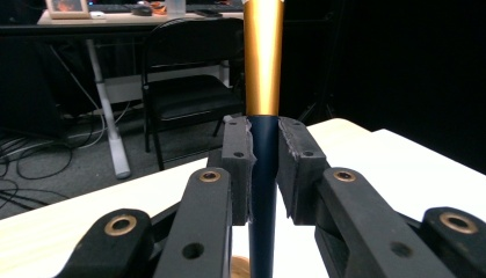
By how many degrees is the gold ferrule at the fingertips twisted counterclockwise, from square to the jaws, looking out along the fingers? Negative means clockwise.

-1

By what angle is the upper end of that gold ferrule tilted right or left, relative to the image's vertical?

right by 2 deg

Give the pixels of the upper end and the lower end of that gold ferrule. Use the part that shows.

(x=265, y=0) and (x=262, y=115)

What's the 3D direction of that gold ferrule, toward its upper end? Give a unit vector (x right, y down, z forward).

(0.02, -0.99, -0.10)

